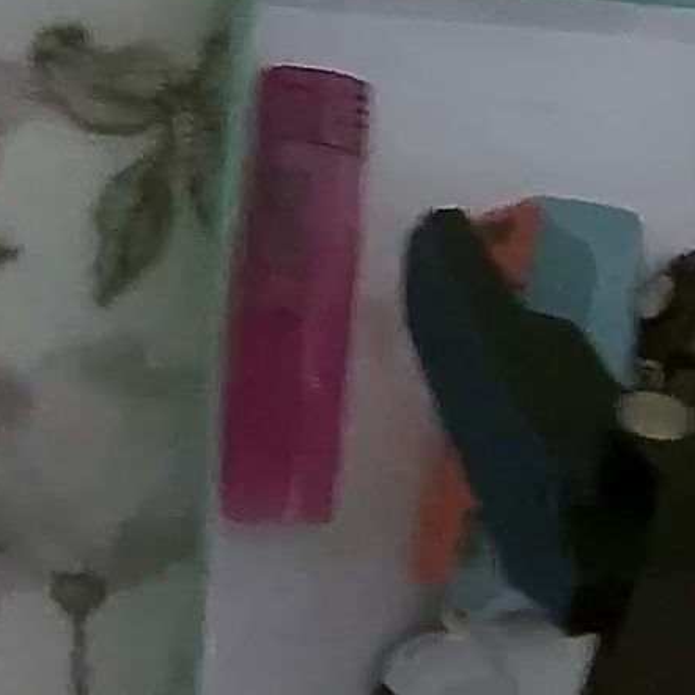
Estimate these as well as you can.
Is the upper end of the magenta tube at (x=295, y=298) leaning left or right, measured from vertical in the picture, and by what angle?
5 degrees right
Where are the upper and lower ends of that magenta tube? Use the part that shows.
(x=313, y=66) and (x=269, y=527)
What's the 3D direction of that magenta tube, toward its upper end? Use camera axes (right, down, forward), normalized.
x=0.08, y=-1.00, z=-0.03
